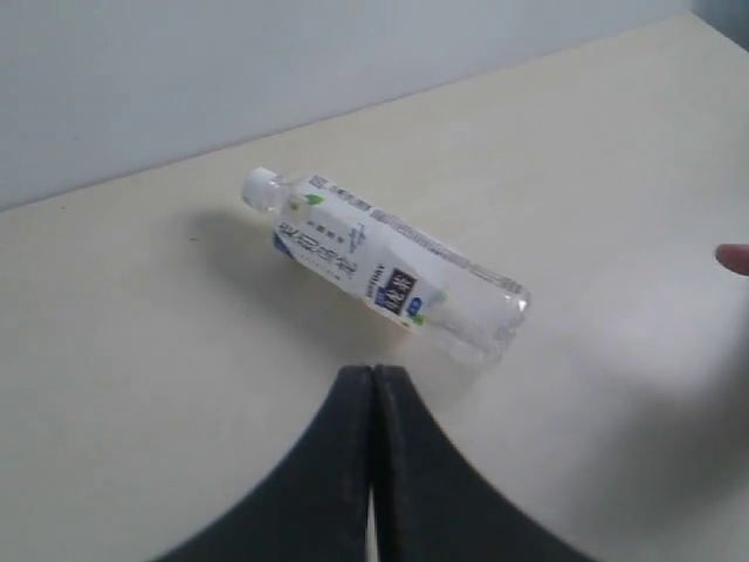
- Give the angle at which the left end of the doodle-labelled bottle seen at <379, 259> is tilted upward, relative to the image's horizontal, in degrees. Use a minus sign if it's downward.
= 31
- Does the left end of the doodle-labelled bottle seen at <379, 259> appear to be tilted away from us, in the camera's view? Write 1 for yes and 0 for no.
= 1
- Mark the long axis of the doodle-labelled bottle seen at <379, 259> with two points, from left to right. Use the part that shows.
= <247, 179> and <512, 338>
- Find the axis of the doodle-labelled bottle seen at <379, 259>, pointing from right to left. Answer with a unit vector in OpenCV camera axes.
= x=-0.84, y=-0.51, z=0.18
